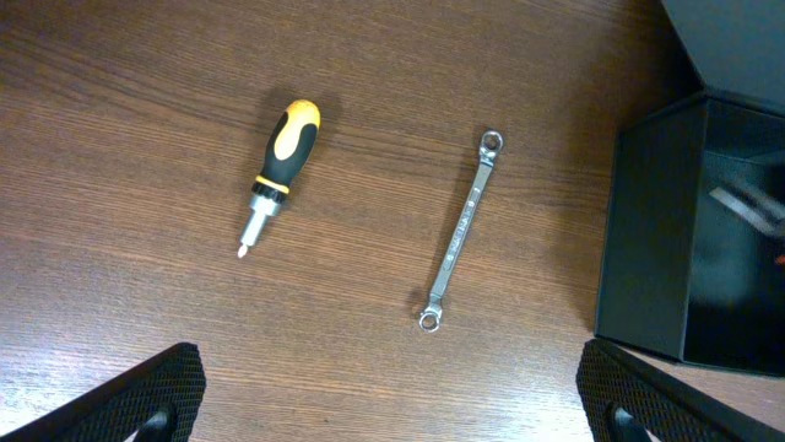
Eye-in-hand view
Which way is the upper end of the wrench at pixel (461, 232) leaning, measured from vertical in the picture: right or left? right
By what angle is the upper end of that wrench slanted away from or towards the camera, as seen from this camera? away from the camera by 5°
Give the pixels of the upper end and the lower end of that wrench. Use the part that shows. (498, 131) and (423, 330)
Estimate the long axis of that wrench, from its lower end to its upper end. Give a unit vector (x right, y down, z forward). (0.36, -0.93, 0.05)
